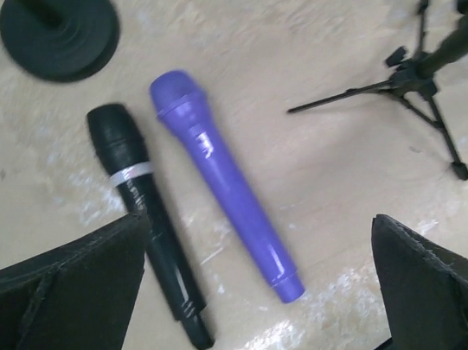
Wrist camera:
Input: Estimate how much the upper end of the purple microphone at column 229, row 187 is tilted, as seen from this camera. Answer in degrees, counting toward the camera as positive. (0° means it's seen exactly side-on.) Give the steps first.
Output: Ends: upper column 163, row 74; lower column 296, row 299
Axis, lower to upper (right, down, forward): [-0.51, -0.86, 0.00]
Result: 2
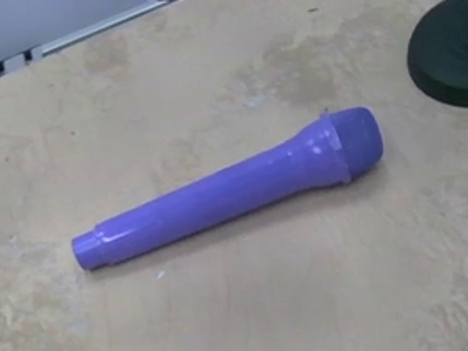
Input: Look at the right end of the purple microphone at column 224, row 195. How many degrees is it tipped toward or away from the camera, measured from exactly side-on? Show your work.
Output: Ends: right column 379, row 131; left column 76, row 256
Axis, left to right (right, down, forward): [0.93, -0.37, -0.06]
Result: Toward by 5 degrees.
